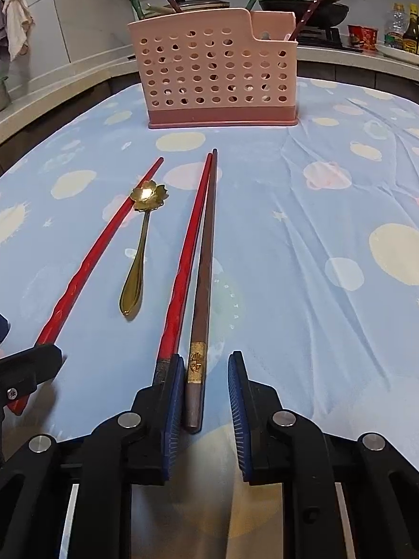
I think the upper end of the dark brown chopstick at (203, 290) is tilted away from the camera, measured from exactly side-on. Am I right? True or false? True
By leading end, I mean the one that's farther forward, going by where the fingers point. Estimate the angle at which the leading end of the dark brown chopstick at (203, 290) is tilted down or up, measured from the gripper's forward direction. 36° up
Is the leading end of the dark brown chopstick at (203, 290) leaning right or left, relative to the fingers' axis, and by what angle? 4° right
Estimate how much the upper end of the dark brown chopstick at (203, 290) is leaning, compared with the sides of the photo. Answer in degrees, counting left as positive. -5
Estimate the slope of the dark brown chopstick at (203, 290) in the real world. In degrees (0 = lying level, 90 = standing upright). 1°
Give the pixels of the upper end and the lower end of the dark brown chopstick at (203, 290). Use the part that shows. (215, 148) and (192, 432)
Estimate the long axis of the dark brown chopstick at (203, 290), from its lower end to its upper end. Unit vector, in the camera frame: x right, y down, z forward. x=0.05, y=-0.75, z=0.66
